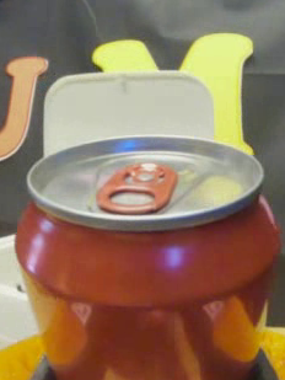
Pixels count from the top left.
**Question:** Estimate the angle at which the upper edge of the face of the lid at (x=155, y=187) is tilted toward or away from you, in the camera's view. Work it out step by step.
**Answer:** Normal (right, down, forward): (-0.06, -0.88, -0.47)
Result: Away by 62°

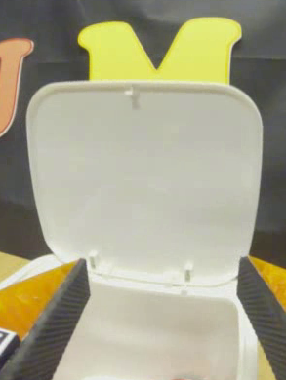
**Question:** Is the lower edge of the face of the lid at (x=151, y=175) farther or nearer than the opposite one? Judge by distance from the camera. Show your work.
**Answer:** Normal (right, down, forward): (-0.24, 0.36, -0.90)
Result: Farther

